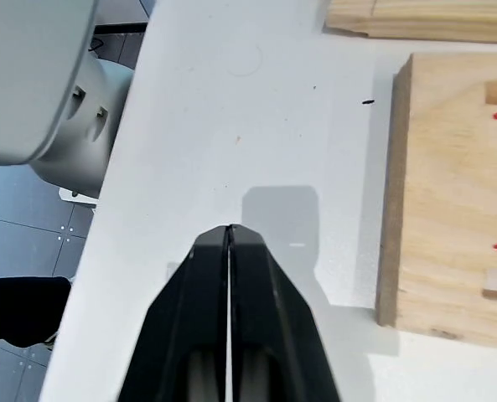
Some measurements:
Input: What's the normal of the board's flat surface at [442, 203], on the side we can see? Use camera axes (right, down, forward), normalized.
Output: (-0.17, -0.26, -0.95)
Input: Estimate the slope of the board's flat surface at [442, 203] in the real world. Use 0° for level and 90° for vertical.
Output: 1 degree
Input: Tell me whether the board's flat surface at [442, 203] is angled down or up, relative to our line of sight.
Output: up
